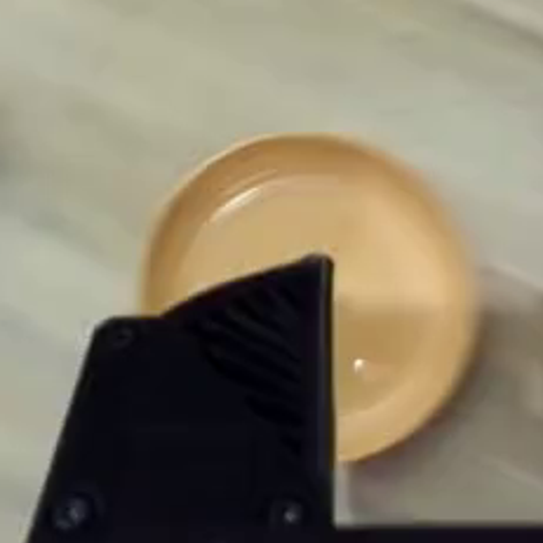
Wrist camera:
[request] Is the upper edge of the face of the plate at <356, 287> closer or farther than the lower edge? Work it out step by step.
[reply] Normal (right, down, forward): (-0.16, -0.18, -0.97)
Result: farther
